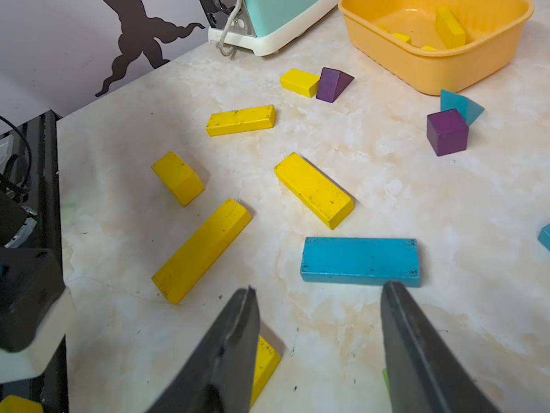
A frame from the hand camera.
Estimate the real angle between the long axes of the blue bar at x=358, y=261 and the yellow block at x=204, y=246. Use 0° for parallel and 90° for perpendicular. 58 degrees.
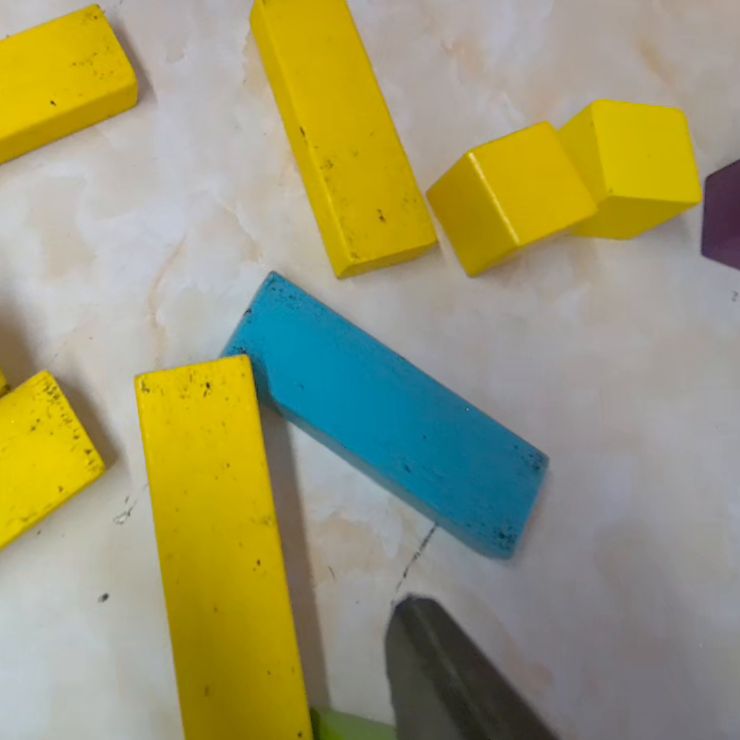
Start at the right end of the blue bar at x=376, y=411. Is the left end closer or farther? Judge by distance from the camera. Closer.
